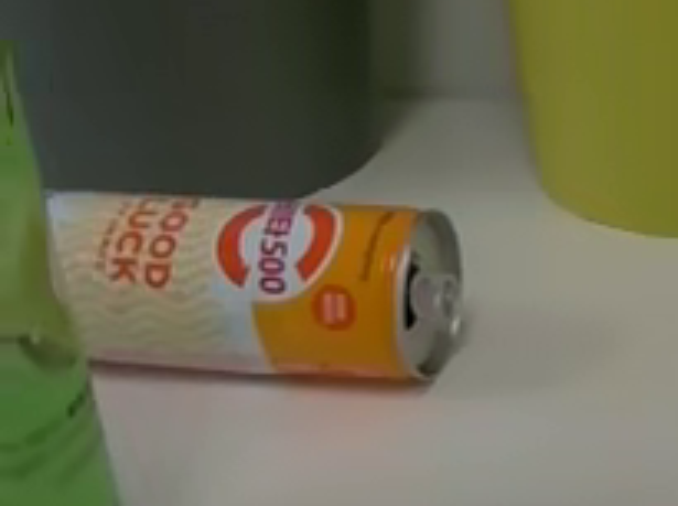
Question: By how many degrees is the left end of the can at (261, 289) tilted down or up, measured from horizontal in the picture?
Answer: 3° up

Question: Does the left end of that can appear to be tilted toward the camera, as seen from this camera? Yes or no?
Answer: No

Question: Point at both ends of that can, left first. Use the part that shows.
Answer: (42, 277) and (459, 300)

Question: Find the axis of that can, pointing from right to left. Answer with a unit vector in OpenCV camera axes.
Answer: (-0.92, -0.04, 0.39)

